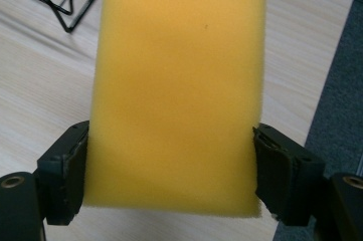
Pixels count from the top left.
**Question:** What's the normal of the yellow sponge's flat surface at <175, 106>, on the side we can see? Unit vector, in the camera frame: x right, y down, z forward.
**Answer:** (0.15, -0.06, -0.99)

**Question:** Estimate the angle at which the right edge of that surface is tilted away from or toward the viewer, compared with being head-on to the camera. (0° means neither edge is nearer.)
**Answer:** 7 deg away

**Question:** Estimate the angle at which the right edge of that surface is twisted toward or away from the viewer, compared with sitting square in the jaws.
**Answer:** 0 deg

